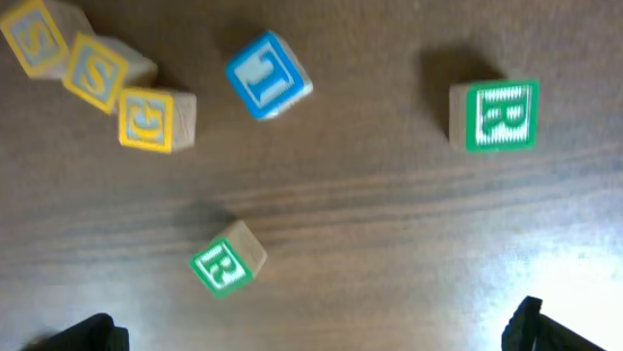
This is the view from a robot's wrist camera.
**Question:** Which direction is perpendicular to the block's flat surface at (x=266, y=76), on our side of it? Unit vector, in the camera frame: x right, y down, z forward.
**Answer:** [-0.11, 0.19, -0.97]

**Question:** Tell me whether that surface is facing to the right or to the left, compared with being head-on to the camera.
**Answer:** to the left

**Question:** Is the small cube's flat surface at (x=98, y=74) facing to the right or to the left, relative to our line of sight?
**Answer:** to the left

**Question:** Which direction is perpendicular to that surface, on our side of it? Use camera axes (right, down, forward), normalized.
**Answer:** [-0.08, 0.22, -0.97]

